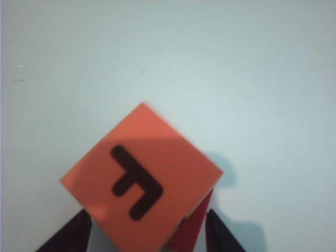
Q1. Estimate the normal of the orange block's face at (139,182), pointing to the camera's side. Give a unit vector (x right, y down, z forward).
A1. (-0.10, -0.36, -0.93)

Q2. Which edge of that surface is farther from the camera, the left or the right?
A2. The left edge.

